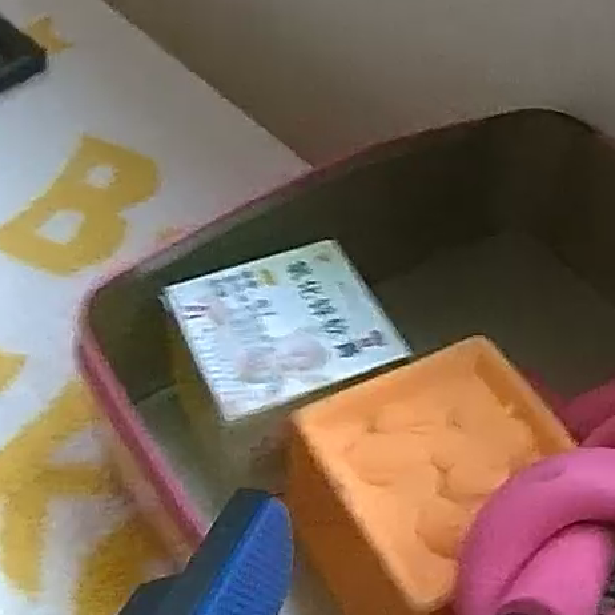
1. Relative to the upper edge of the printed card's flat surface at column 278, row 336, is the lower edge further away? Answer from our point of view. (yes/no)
no
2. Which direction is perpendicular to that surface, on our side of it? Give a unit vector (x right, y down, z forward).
(0.07, -0.65, -0.76)
